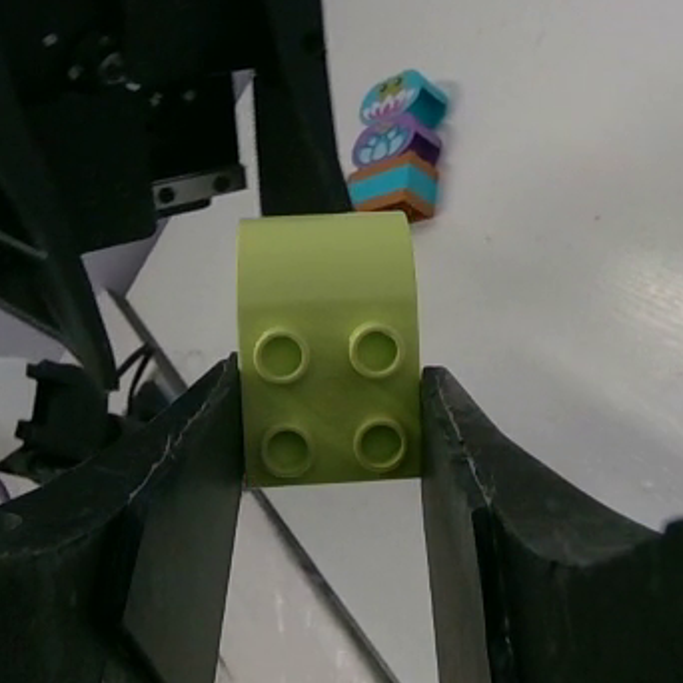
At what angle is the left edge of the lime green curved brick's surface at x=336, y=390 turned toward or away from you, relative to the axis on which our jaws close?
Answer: Toward me by 4 deg.
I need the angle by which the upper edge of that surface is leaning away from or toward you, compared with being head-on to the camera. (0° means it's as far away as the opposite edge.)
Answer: Toward me by 14 deg.
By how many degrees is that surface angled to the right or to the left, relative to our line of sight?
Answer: To the right by 1 deg.
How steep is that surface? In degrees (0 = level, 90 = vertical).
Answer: 57 deg.
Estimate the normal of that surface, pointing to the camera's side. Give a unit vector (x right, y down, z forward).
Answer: (0.02, 0.18, -0.98)
